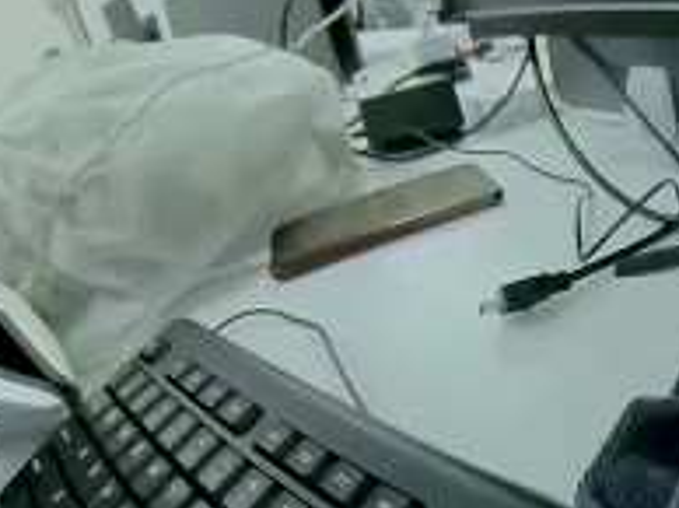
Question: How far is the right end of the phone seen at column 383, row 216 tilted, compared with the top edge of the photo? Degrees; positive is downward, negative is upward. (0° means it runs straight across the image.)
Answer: -19

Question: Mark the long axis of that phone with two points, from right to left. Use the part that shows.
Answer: column 497, row 179 and column 266, row 258

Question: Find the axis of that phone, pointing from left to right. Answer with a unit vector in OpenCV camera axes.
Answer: [0.93, -0.35, -0.09]

